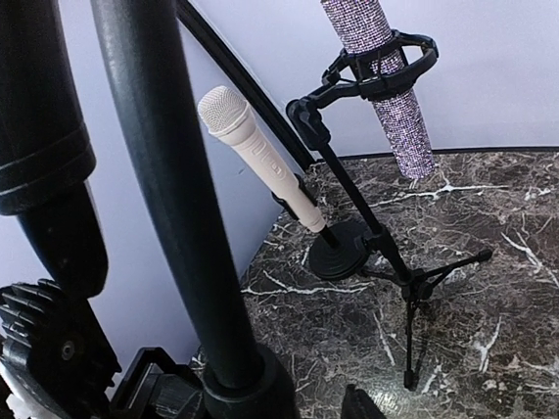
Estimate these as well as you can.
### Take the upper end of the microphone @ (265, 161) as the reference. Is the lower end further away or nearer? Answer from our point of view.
further away

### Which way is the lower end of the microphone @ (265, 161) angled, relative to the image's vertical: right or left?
right

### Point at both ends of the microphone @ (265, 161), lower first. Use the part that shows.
(321, 231) and (208, 92)

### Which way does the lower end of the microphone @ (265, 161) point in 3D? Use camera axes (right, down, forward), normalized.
(0.50, 0.57, 0.66)

